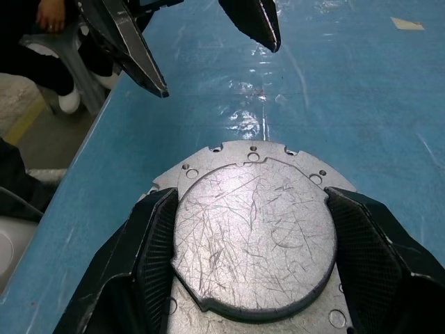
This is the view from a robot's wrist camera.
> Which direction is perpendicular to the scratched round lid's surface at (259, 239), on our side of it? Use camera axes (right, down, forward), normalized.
(-0.01, -0.66, -0.75)
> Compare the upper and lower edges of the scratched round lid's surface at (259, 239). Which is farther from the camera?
Upper.
